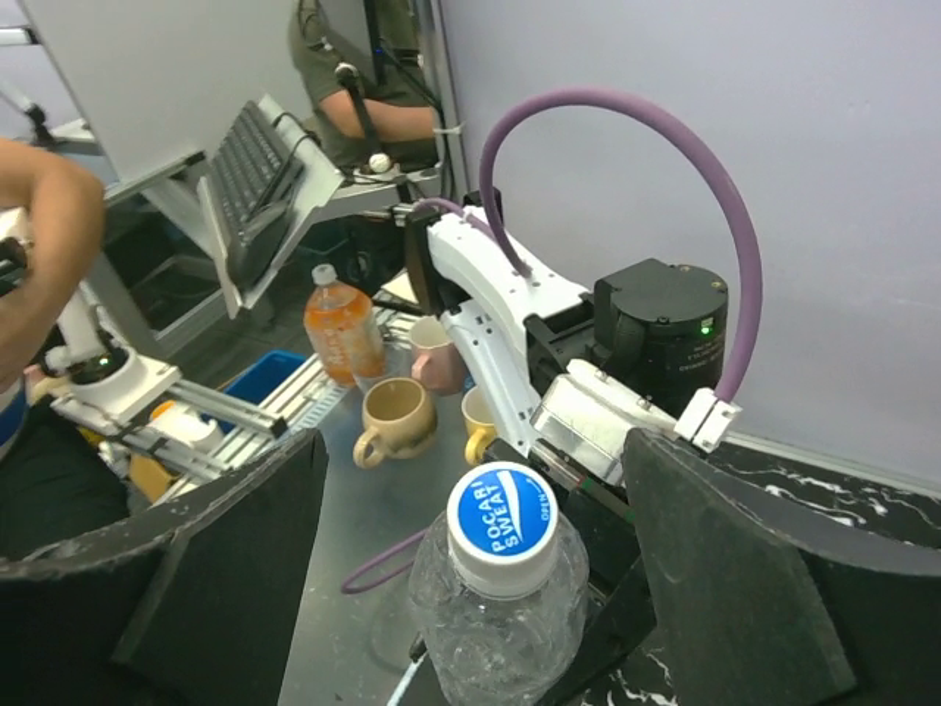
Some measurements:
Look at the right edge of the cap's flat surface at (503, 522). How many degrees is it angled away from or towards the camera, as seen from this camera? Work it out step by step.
Normal (right, down, forward): x=-0.08, y=-0.57, z=-0.82
Result: 2° towards
